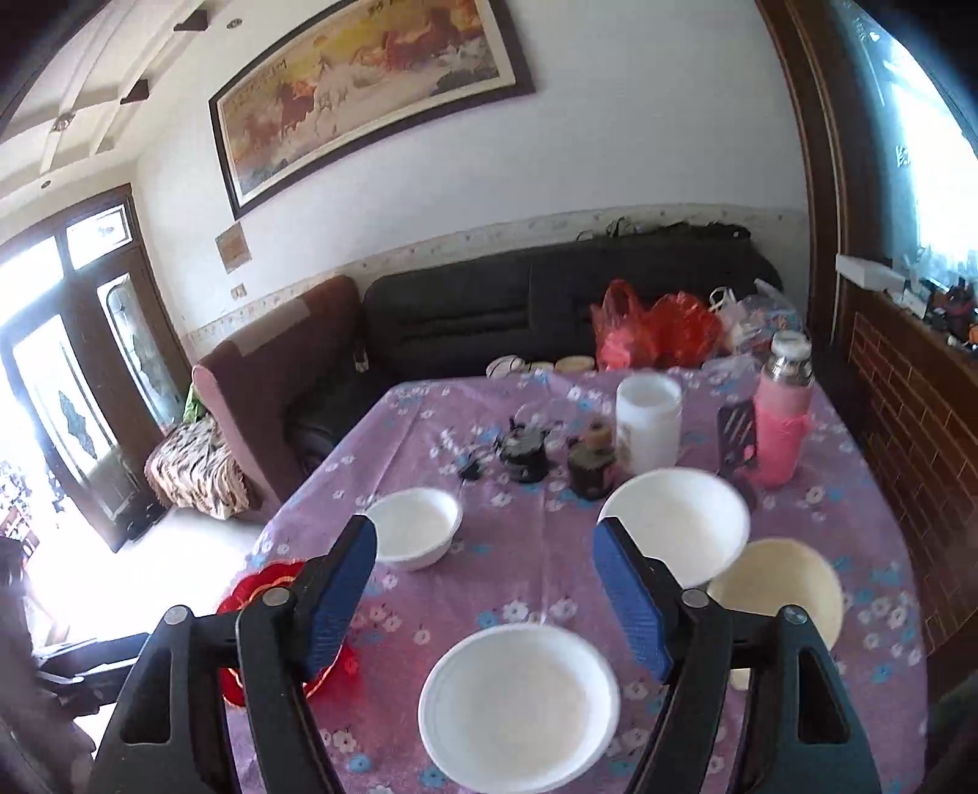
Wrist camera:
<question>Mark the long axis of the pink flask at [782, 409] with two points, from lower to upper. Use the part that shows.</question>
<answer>[769, 488] and [788, 328]</answer>
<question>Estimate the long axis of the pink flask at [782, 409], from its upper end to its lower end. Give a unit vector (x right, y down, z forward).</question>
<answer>[0.16, 0.94, 0.31]</answer>
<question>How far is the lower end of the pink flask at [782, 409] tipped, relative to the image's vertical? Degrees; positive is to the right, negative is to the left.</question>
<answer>-7</answer>
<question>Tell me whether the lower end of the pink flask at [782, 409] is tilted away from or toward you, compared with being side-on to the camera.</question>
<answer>Away from me.</answer>
